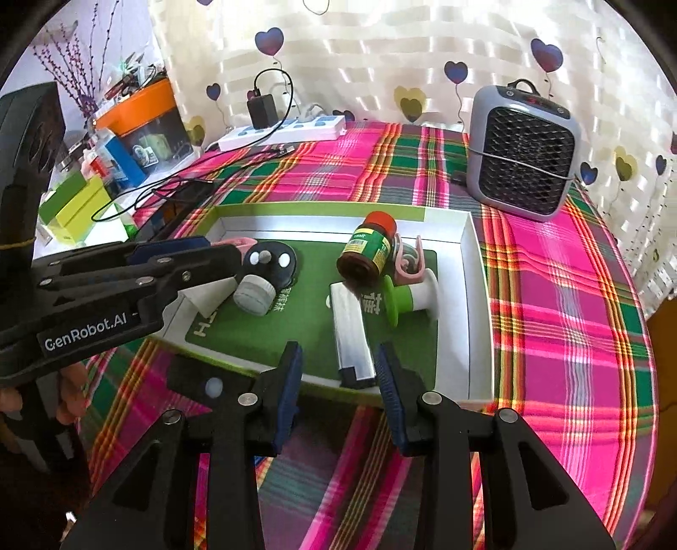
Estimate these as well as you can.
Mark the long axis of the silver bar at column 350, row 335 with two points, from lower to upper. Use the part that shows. column 359, row 388 and column 342, row 282
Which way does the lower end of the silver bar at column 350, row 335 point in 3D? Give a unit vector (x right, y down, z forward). x=0.11, y=0.73, z=-0.68
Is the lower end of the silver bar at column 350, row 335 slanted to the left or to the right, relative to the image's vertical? to the right
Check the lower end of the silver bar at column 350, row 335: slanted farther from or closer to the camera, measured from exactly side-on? closer to the camera
